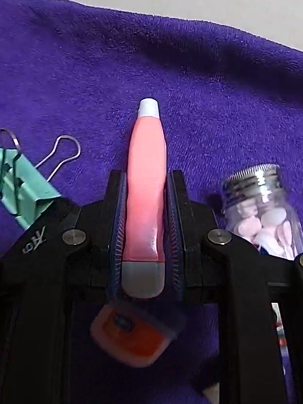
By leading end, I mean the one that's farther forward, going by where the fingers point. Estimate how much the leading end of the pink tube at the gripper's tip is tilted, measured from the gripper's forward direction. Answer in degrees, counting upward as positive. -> 33
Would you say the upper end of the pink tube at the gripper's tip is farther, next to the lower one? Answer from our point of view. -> yes
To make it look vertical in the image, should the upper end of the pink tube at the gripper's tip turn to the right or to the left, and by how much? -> turn it 2° to the left
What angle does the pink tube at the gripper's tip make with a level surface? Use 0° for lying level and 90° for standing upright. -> 9°
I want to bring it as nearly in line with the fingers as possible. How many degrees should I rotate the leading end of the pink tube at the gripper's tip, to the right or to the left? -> turn it 2° to the left
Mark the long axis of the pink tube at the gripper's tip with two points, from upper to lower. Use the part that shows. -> (148, 98) and (142, 298)
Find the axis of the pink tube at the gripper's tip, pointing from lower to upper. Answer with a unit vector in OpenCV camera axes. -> x=0.02, y=-0.92, z=0.39
